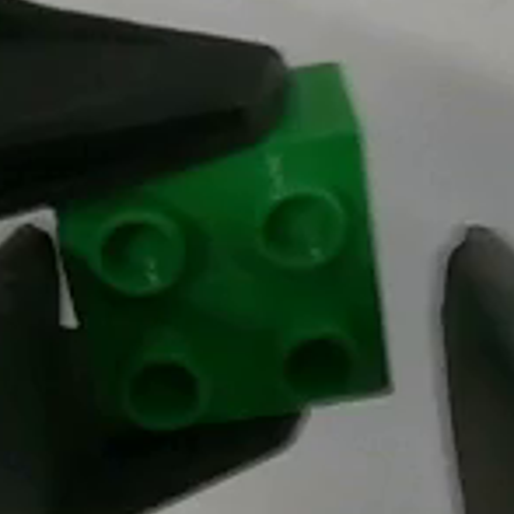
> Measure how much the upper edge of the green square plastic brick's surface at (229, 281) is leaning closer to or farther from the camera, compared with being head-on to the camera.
24 deg closer to the camera
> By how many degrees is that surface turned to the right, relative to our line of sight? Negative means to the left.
4
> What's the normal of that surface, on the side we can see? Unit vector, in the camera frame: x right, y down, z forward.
(0.08, 0.39, -0.92)
